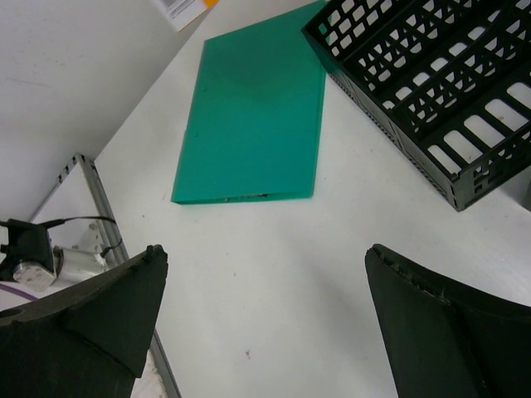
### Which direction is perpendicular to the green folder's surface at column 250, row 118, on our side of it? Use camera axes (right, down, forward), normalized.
[-0.50, -0.30, -0.81]

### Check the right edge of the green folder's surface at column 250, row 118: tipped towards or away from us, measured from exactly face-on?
Towards

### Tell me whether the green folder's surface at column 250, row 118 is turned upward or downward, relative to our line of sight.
Up

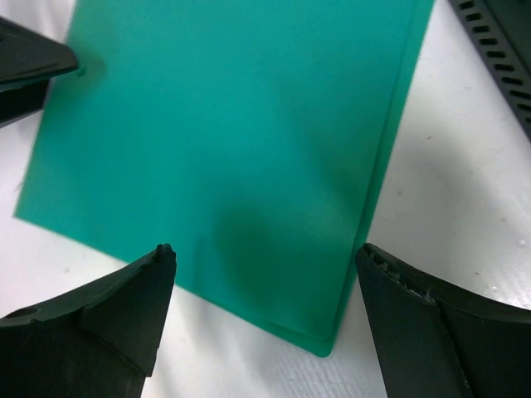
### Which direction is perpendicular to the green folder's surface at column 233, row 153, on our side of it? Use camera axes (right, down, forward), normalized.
[-0.37, -0.10, -0.92]

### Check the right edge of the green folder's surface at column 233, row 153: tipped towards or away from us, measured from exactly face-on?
Towards

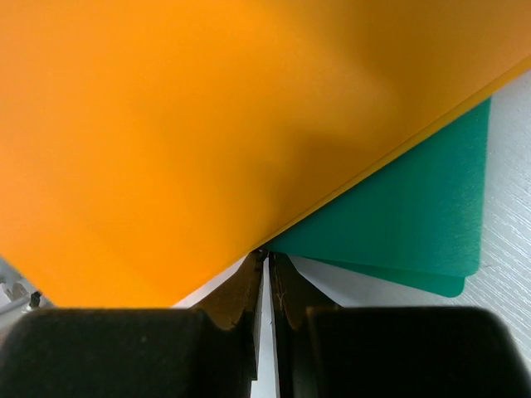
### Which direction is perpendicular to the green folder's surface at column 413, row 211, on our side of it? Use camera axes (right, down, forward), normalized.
[-0.43, 0.30, -0.85]

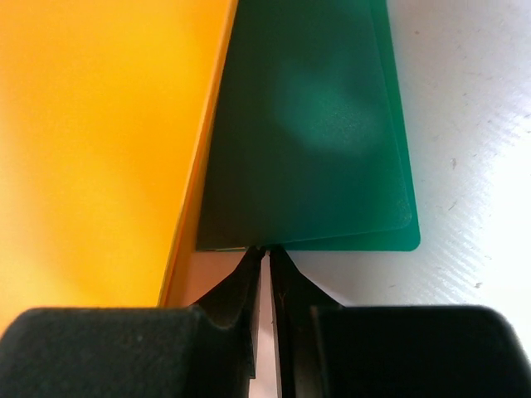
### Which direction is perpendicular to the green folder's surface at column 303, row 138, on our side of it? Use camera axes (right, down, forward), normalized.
[-0.38, 0.18, -0.91]

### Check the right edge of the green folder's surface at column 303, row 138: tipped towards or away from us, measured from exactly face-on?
Towards

